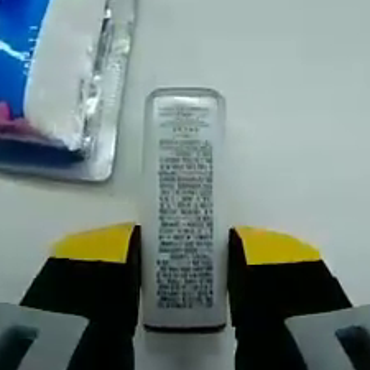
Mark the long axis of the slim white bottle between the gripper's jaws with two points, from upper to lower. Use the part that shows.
(185, 87) and (180, 331)
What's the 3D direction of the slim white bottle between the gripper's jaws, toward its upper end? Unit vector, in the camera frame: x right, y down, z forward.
[0.01, -0.99, 0.11]
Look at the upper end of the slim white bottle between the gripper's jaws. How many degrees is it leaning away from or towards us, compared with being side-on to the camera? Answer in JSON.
{"direction": "away", "degrees": 3}
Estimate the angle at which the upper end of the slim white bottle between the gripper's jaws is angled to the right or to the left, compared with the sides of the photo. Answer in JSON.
{"direction": "right", "degrees": 1}
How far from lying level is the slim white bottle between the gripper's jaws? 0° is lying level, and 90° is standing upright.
0 deg
